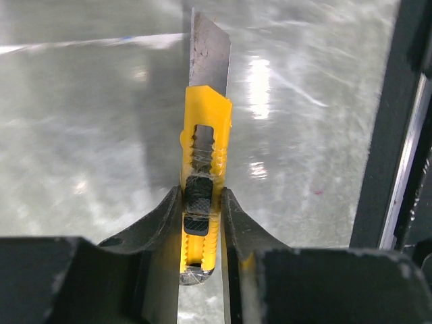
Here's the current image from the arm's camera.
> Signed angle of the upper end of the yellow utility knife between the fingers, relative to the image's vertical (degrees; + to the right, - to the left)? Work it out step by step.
Ends: upper (210, 10); lower (199, 285)
Result: 2
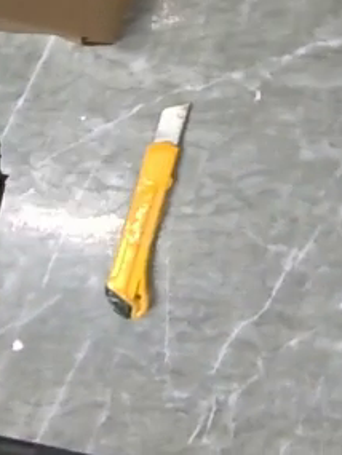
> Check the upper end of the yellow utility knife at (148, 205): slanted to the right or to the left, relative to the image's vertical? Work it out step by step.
Ends: upper (176, 101); lower (118, 316)
Result: right
